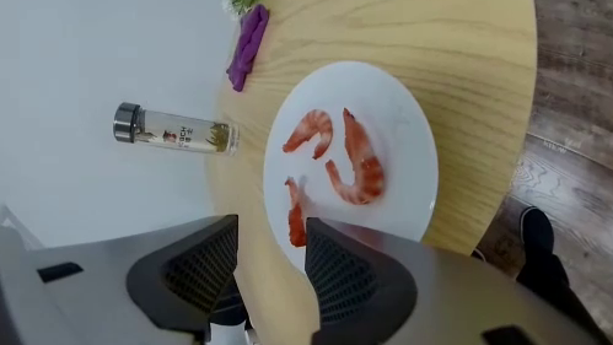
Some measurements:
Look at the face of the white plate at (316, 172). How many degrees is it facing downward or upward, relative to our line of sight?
1 degree down.
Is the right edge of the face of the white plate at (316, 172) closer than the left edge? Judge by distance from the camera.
Yes.
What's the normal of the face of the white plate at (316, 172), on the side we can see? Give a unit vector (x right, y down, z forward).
[-0.75, 0.00, -0.66]
